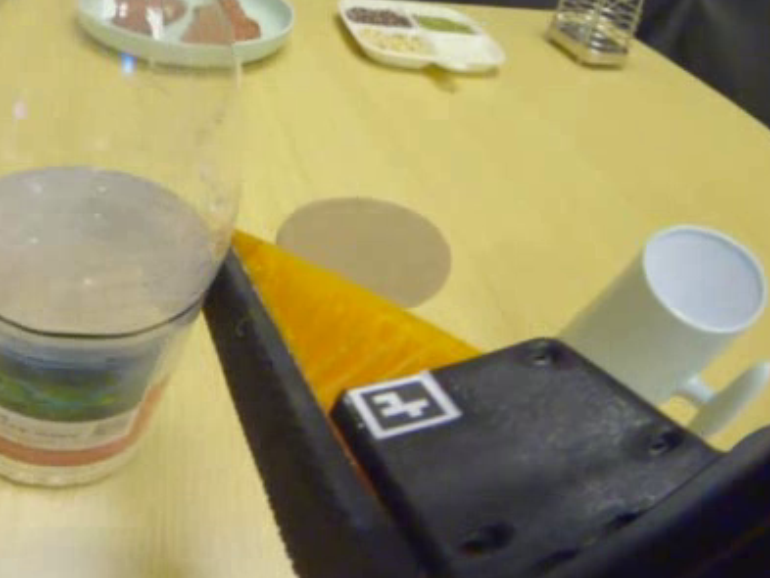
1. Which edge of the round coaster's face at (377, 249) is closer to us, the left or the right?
left
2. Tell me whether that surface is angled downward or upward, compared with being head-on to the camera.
up
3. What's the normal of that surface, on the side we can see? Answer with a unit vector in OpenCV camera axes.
[0.39, -0.61, -0.69]
